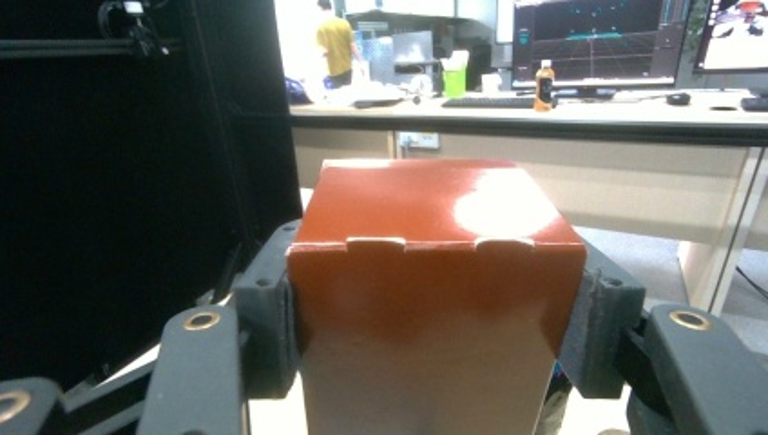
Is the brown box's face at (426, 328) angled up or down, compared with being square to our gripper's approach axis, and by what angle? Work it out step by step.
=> Normal (right, down, forward): (0.04, 0.42, -0.91)
Fingers: (-0.01, -0.31, 0.95)
Result: 7° down
